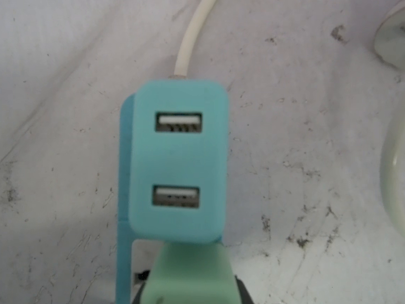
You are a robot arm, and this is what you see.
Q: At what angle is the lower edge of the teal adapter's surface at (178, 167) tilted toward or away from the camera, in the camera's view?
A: toward by 1 deg
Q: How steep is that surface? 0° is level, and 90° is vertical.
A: 1 deg
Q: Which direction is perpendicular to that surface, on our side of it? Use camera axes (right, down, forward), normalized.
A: (-0.02, -0.08, -1.00)
